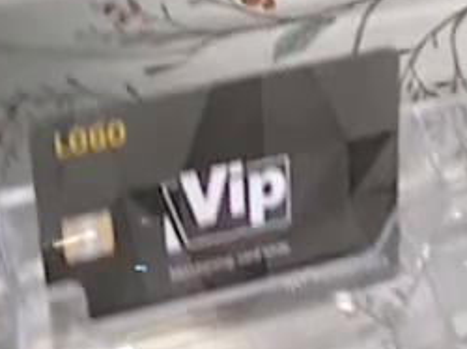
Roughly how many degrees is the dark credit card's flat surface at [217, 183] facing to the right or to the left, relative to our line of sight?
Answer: right by 24°
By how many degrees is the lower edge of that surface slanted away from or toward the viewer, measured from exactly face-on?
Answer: away by 23°
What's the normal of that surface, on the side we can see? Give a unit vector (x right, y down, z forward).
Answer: (0.39, 0.36, -0.85)
